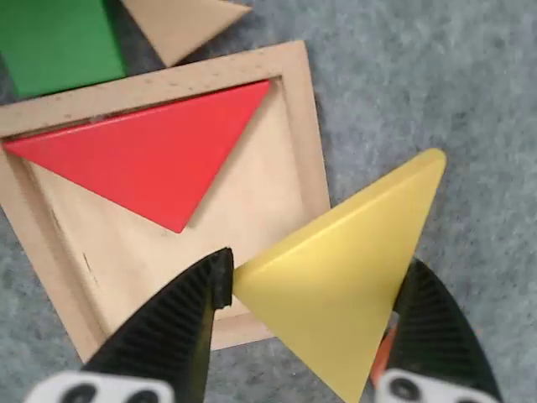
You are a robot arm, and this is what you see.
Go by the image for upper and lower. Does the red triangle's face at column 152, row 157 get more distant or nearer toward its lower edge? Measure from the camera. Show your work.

Normal (right, down, forward): x=0.09, y=0.39, z=-0.91
Result: More distant

